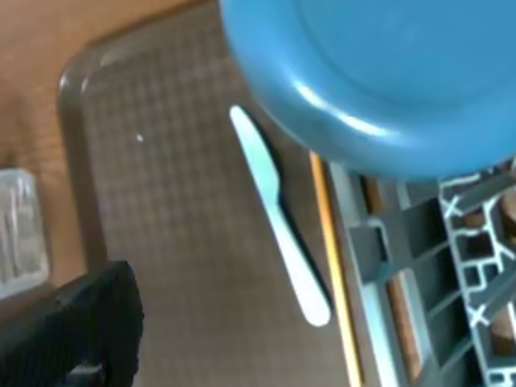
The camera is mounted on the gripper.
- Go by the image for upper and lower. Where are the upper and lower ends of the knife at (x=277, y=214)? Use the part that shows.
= (x=237, y=104) and (x=320, y=326)
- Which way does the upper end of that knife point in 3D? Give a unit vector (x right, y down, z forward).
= (-0.35, -0.93, 0.11)
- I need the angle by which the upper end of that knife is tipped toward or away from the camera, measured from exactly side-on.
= 4° away from the camera
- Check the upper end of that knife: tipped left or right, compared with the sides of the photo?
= Left
